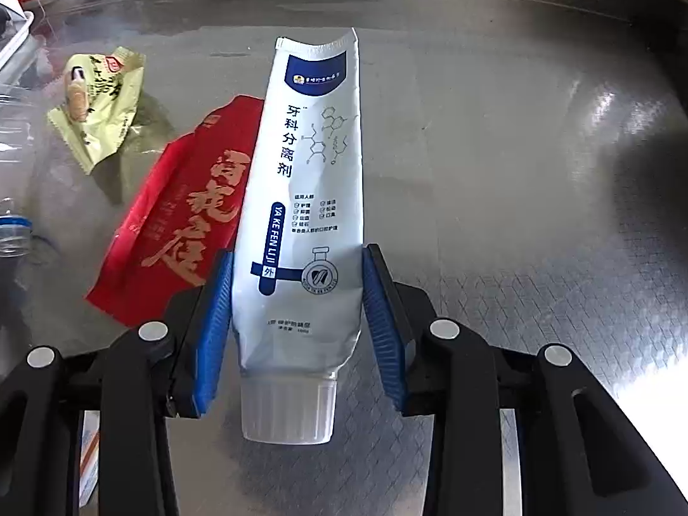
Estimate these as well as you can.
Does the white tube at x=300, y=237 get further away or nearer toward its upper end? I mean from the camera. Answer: further away
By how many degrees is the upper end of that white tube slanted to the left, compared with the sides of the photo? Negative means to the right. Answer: -5
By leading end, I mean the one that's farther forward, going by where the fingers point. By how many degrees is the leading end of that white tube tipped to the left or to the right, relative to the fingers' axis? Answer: right by 5°
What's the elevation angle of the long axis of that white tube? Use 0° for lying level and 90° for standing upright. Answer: 1°
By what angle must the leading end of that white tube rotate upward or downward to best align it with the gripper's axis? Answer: turn it down by 36°
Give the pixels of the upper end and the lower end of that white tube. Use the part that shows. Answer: x=317, y=27 and x=282, y=443
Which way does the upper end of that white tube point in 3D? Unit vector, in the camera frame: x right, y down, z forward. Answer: (0.02, -0.91, 0.41)
